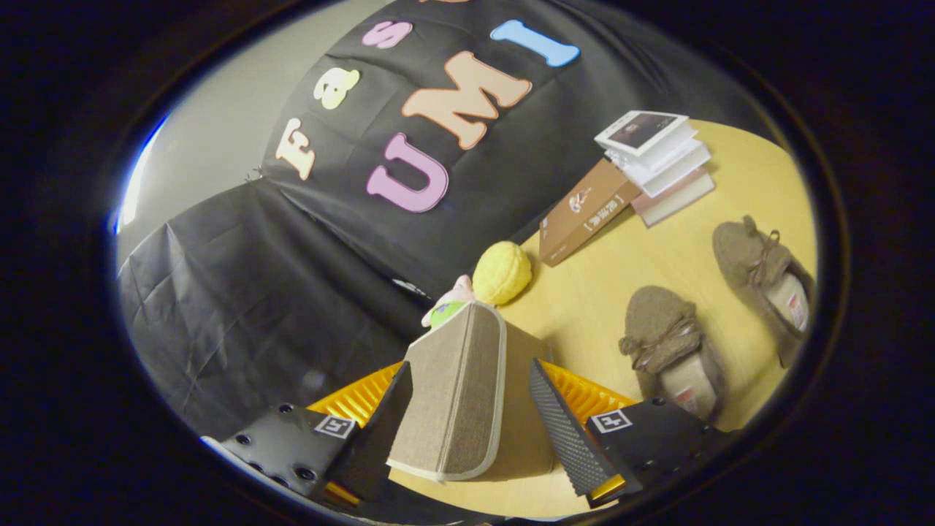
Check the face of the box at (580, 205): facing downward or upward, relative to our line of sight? Up.
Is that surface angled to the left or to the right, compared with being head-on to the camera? Left.
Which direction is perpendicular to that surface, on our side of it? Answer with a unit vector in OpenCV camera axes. (-0.86, -0.48, -0.17)
